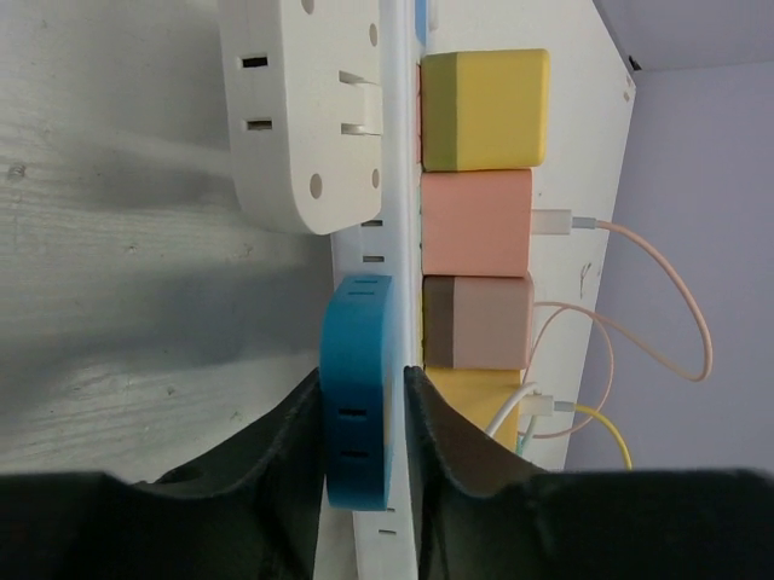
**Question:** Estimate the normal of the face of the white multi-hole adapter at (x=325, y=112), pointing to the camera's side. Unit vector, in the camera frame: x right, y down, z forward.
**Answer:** x=0.92, y=0.10, z=-0.39

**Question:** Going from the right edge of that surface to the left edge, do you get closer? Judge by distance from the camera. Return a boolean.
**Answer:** true

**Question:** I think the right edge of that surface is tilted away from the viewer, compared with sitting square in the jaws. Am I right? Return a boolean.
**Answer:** true

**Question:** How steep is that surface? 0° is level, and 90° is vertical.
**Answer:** 14°

